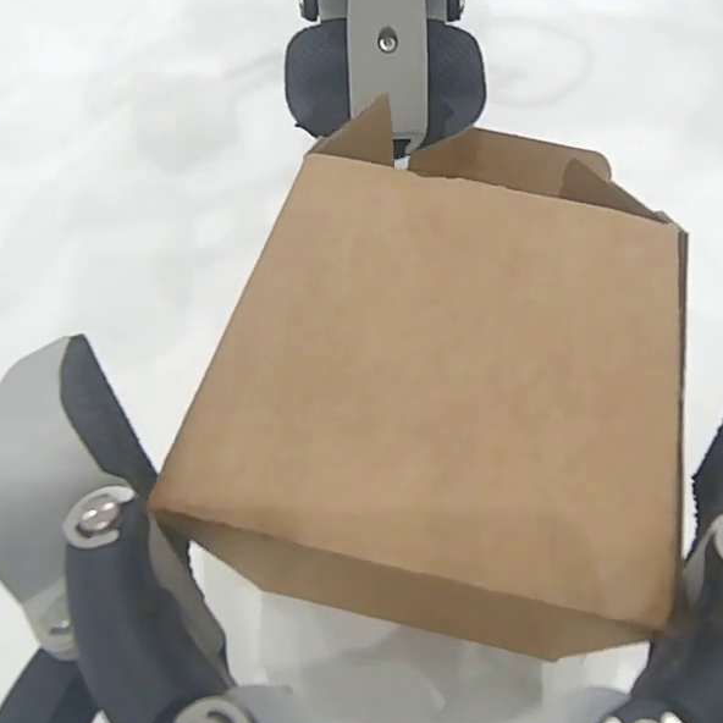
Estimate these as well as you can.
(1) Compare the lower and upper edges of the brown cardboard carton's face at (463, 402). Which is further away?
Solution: upper
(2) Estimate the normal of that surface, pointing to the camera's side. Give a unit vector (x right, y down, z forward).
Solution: (-0.11, -0.50, -0.86)
